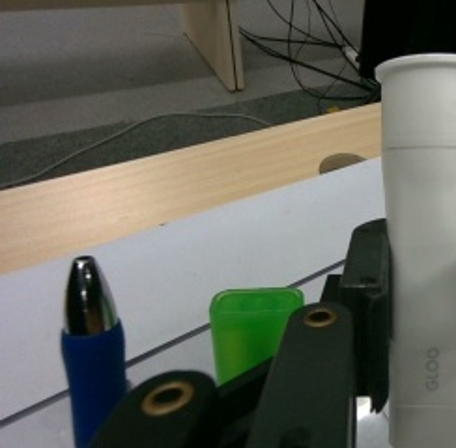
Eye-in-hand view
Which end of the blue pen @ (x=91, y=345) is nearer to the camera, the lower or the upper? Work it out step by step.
Ends: upper (x=83, y=256); lower (x=100, y=441)
Axis, lower to upper (right, down, forward): x=-0.01, y=-0.98, z=-0.21
Result: The upper end.
